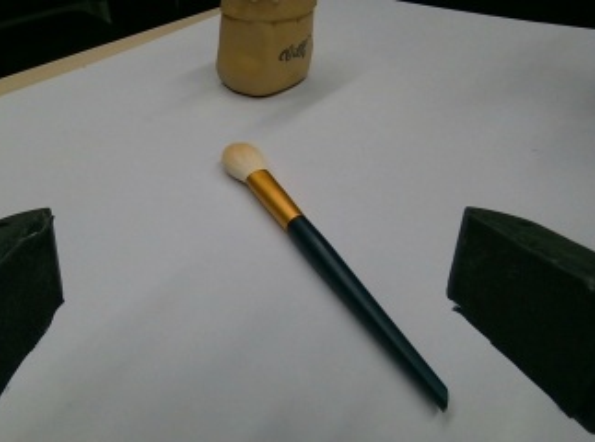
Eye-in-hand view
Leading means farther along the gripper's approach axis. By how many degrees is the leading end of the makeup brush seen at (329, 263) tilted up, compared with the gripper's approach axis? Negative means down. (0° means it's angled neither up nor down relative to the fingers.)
25
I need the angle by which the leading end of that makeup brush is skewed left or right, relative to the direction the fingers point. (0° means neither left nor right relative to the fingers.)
left by 27°
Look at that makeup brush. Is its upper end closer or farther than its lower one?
farther
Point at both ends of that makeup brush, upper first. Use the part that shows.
(228, 145) and (450, 405)
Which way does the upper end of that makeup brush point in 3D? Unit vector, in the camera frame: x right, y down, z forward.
(-0.52, -0.61, 0.59)
